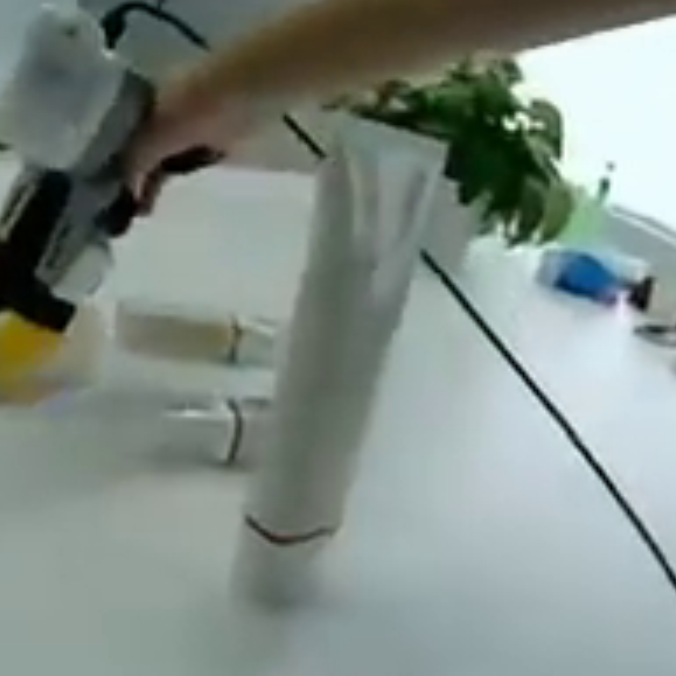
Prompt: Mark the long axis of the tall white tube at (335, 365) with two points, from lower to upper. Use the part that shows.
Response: (269, 603) and (392, 128)

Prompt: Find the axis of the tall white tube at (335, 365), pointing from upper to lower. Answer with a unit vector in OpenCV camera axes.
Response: [-0.24, 0.93, 0.29]

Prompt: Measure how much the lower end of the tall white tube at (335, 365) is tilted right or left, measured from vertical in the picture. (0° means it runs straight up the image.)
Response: Left by 14°.

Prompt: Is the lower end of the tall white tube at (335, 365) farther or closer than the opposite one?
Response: Farther.

